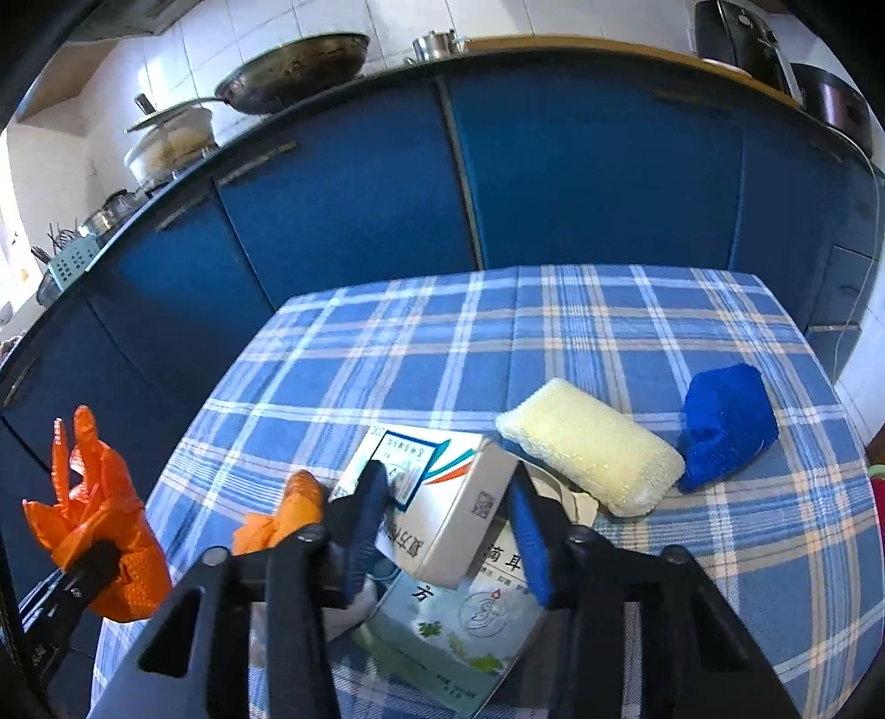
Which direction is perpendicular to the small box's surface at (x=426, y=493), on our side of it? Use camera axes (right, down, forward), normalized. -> (-0.64, -0.58, -0.50)
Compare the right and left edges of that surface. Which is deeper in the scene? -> The left edge
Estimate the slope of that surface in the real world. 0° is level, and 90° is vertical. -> 27°
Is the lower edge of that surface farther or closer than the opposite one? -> Closer
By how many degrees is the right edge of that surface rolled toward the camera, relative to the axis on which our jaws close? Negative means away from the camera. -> 40
